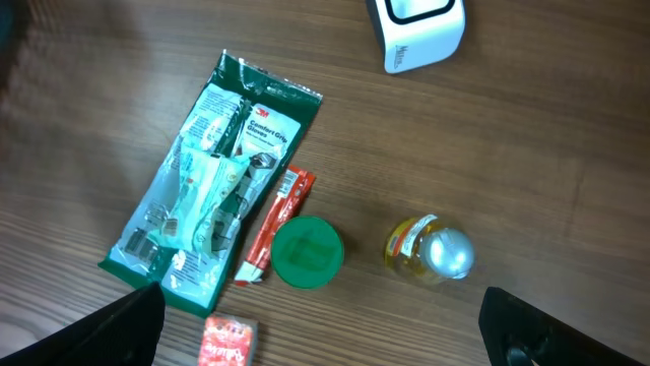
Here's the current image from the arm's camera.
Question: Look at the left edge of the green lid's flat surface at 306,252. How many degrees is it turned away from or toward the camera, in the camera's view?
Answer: away by 7°

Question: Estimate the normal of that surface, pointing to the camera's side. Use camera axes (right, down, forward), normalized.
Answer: x=-0.06, y=-0.15, z=-0.99

